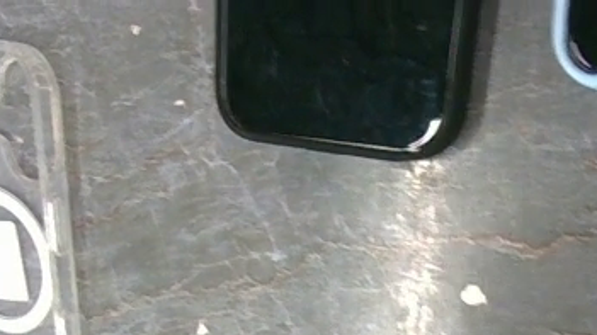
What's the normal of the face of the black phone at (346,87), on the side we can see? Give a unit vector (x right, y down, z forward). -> x=-0.47, y=0.00, z=-0.88
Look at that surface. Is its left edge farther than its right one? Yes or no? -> yes
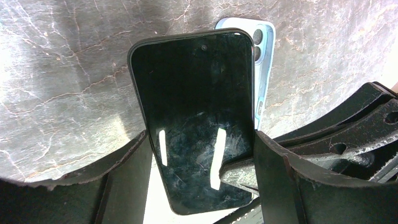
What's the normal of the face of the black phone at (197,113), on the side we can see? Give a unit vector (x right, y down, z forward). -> x=0.10, y=0.41, z=-0.91
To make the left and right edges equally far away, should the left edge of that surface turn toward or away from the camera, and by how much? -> turn it away from the camera by 6°
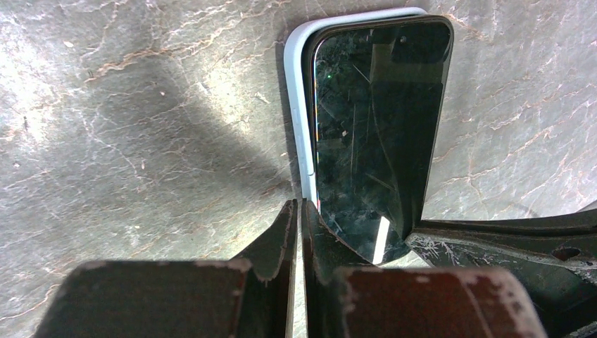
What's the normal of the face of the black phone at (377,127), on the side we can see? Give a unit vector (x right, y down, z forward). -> x=0.40, y=0.40, z=-0.82
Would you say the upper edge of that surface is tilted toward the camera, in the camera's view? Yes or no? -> yes
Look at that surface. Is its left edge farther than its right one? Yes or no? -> no
